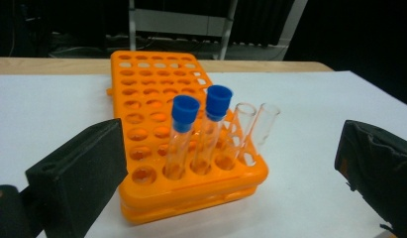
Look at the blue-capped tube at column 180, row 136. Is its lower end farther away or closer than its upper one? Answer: farther away
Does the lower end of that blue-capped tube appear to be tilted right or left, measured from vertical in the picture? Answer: left
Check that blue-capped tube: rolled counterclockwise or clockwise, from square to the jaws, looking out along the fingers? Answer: clockwise
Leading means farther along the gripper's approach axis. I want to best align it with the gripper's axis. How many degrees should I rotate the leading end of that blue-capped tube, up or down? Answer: turn it up by 64 degrees
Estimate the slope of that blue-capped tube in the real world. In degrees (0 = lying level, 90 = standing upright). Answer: 85 degrees
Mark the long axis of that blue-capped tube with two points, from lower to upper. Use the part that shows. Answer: column 173, row 179 and column 187, row 95
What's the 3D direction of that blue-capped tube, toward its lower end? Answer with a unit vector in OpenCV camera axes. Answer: (-0.19, 0.71, 0.68)
